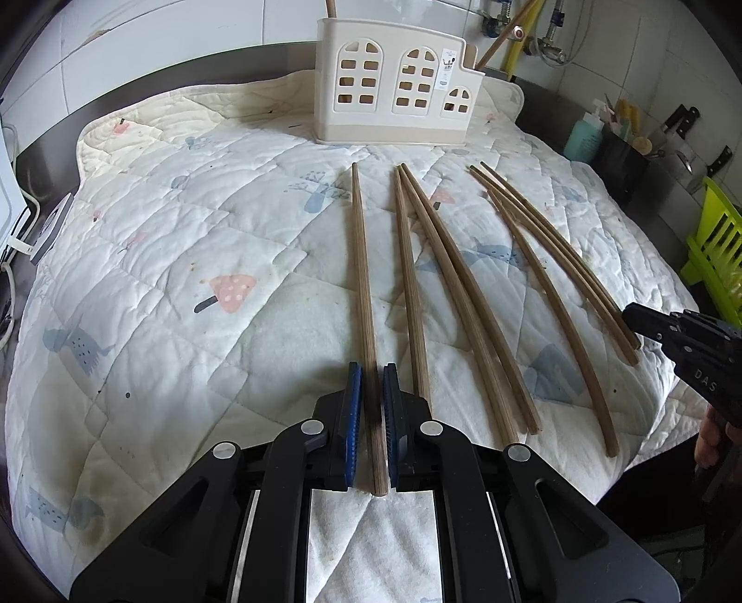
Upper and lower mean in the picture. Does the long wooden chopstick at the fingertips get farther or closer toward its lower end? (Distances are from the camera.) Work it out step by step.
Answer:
Ends: lower (381, 496); upper (354, 163)
Axis, upper to lower (right, down, forward): (0.08, 0.81, -0.58)
Result: closer
